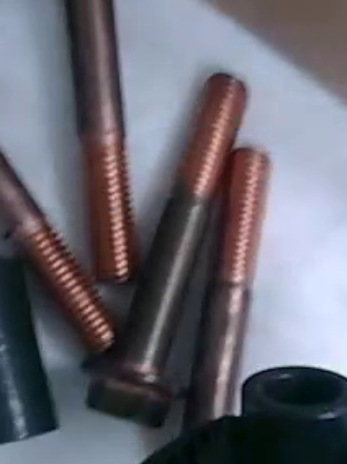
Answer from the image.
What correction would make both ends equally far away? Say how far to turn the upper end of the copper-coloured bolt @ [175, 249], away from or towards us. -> Turn it towards us by 16 degrees
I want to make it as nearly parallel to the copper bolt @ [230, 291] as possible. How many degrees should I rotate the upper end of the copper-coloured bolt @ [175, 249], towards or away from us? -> Turn it towards us by 2 degrees
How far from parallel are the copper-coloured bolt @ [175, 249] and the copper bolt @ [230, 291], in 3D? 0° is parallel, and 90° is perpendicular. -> 8 degrees
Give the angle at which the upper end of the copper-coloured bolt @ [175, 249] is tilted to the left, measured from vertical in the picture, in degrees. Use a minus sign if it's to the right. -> -18
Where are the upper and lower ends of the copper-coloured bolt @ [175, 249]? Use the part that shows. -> [231, 77] and [120, 416]
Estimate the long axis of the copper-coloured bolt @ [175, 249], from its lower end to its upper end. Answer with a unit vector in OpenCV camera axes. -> [0.31, -0.91, 0.28]
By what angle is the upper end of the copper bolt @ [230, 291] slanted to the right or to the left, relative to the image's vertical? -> Right by 10 degrees
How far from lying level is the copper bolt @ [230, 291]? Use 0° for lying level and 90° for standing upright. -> 5 degrees
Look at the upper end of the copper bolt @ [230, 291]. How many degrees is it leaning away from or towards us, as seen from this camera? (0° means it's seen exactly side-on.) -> Away by 12 degrees
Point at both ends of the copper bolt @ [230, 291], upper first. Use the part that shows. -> [254, 149] and [206, 432]
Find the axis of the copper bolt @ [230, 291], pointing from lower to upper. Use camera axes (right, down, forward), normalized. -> [0.19, -0.95, 0.26]
